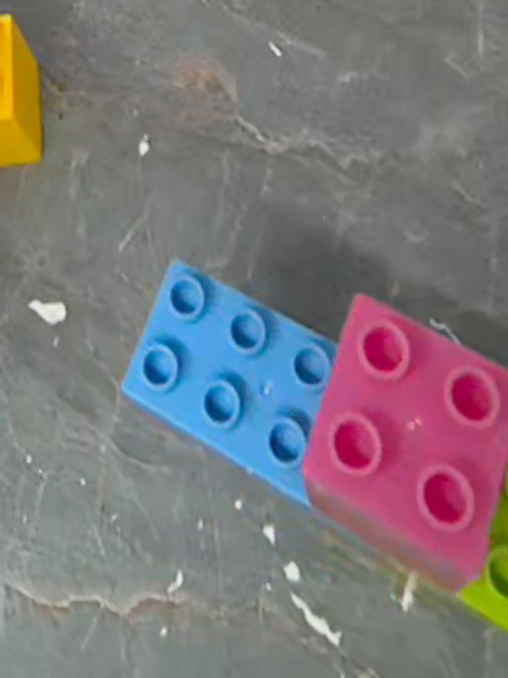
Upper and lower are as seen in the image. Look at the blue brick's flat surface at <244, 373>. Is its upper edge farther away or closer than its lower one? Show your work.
Normal (right, down, forward): x=-0.13, y=-0.24, z=-0.96
Result: Farther away
